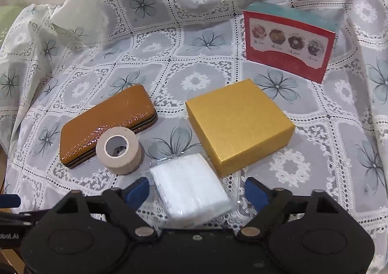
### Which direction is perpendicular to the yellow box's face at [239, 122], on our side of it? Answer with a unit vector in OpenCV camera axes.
(-0.13, -0.56, -0.82)

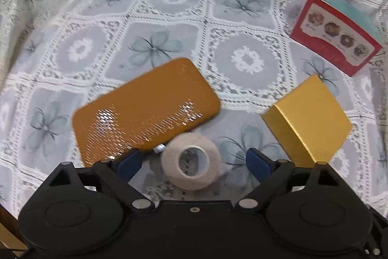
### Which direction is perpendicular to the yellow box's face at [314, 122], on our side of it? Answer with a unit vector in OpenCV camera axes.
(0.03, -0.30, -0.95)

